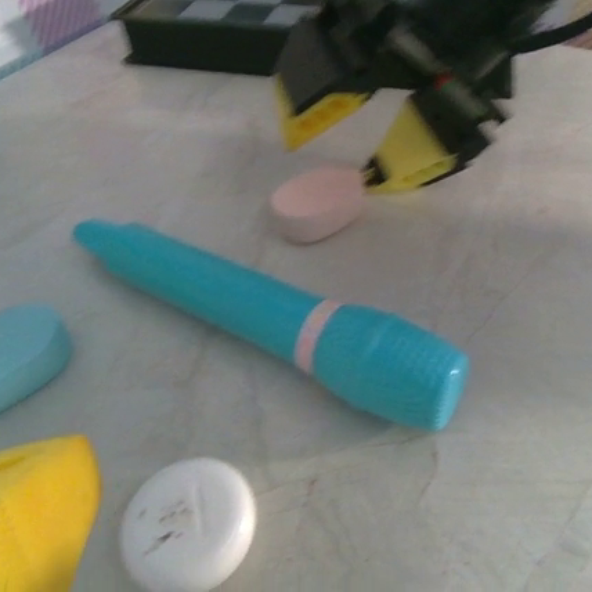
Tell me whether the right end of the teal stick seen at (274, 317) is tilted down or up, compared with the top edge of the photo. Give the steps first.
Ends: right (458, 402); left (76, 224)
Result: Down.
